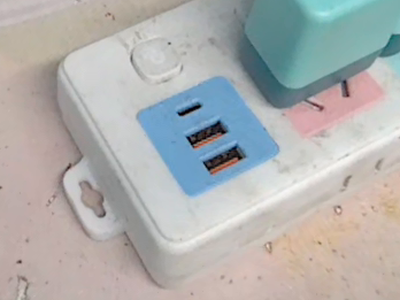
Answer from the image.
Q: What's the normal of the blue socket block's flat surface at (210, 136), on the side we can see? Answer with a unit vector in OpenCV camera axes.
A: [0.07, -0.54, -0.84]
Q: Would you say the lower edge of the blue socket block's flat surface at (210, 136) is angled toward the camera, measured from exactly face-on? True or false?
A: True
